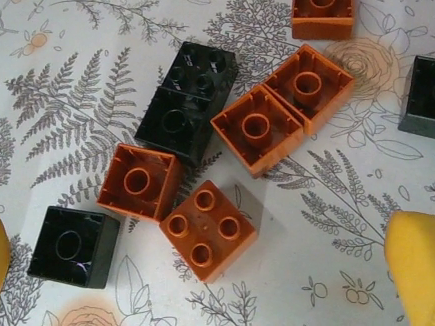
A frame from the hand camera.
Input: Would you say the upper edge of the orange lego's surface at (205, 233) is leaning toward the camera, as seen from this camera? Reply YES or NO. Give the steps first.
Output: Normal (right, down, forward): [-0.17, -0.32, -0.93]
Result: NO
